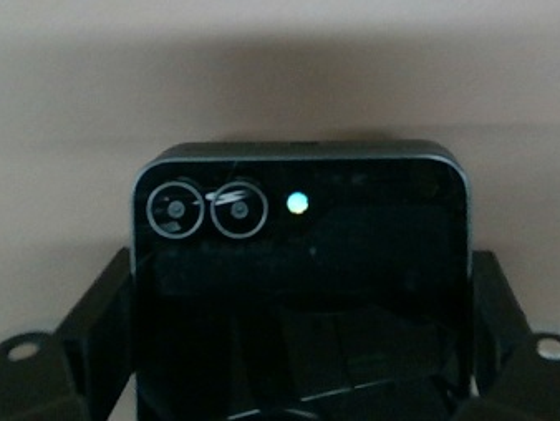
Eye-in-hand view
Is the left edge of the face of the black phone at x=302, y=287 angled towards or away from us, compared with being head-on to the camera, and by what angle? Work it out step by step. Normal (right, down, forward): x=-0.07, y=0.26, z=-0.96
Result: Away by 2°
